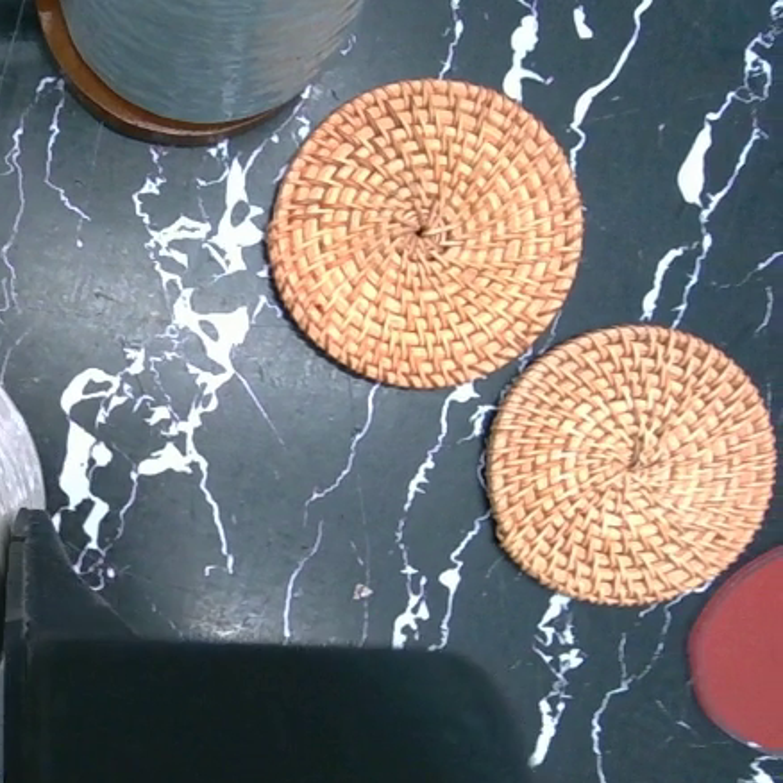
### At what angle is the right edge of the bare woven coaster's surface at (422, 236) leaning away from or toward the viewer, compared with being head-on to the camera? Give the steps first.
Normal (right, down, forward): [0.38, 0.00, -0.92]
Result: Away by 24°.

